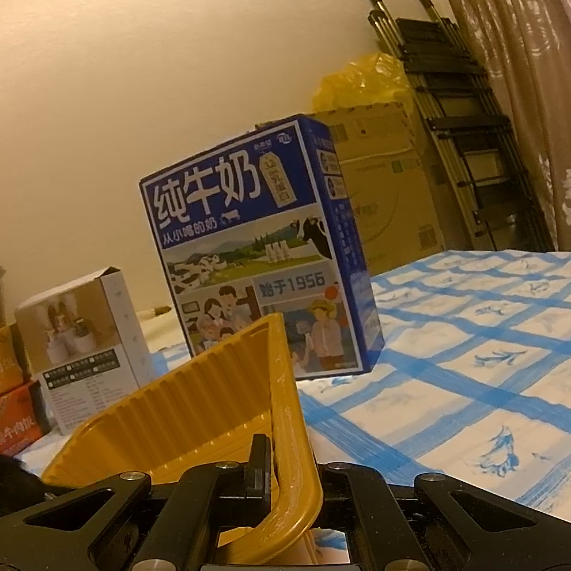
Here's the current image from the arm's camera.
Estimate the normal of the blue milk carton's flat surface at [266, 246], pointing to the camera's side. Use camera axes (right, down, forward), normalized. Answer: (-0.38, 0.22, -0.90)
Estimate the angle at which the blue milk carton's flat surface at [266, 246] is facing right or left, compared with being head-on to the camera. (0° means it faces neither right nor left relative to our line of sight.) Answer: left by 25 degrees
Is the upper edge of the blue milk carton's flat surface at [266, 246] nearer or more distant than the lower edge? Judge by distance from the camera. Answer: nearer
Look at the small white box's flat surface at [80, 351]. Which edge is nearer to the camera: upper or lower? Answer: upper
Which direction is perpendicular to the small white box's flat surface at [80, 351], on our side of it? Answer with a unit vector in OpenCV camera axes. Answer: (0.14, 0.07, -0.99)
